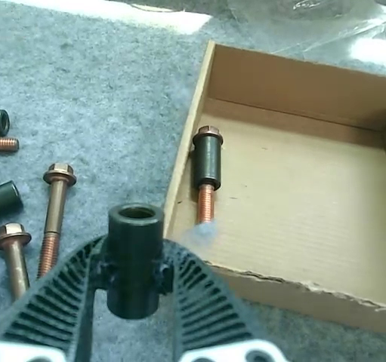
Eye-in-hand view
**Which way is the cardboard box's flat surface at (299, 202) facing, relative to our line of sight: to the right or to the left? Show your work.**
Normal (right, down, forward): x=0.14, y=-0.53, z=-0.84
Result: To the right.

